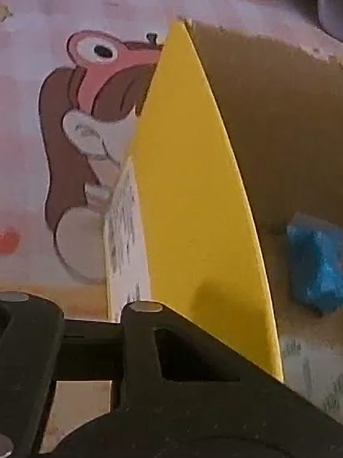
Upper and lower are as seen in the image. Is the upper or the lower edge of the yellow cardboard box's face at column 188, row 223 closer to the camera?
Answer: Lower
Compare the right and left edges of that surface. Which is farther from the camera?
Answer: Left
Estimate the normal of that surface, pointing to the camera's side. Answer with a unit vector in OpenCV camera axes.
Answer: x=-0.91, y=-0.11, z=-0.39
